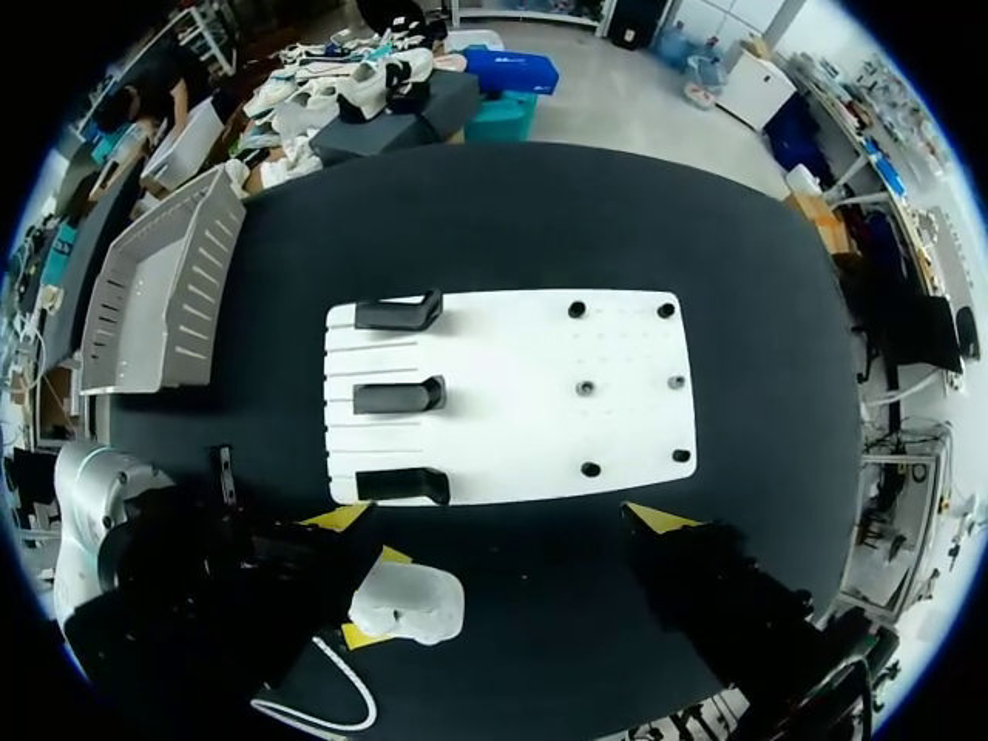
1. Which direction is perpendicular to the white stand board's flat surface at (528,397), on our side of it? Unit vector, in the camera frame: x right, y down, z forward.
(0.01, -0.15, -0.99)
